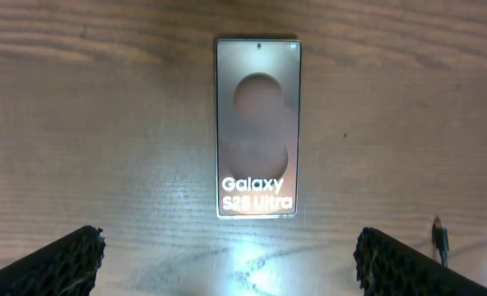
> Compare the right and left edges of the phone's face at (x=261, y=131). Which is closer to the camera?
Left
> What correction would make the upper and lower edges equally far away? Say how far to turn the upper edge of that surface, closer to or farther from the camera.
Turn it farther from the camera by 6°
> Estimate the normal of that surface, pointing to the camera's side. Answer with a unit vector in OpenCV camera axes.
[0.10, 0.16, -0.98]
